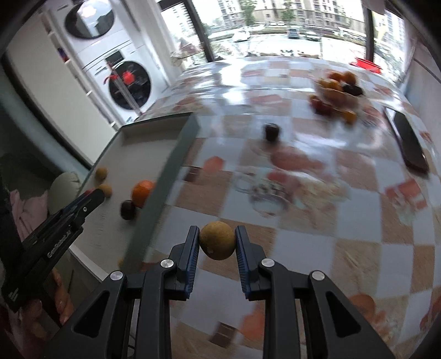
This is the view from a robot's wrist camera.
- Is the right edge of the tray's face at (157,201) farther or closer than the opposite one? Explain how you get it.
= Normal (right, down, forward): x=0.95, y=0.11, z=-0.30
Result: farther
